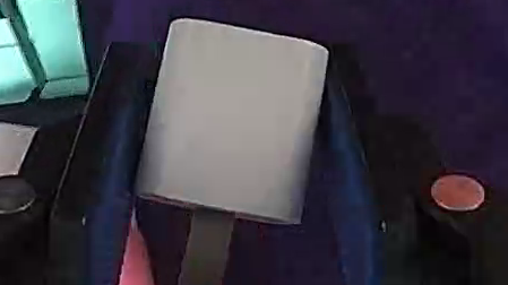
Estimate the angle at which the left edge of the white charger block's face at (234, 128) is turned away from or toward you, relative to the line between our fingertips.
5 deg toward.
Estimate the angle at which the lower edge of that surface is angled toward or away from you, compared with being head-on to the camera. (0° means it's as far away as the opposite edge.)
1 deg toward.
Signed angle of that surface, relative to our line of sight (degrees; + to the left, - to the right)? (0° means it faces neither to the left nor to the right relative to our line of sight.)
-6
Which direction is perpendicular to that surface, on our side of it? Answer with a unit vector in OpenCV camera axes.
[0.13, 0.00, -0.99]
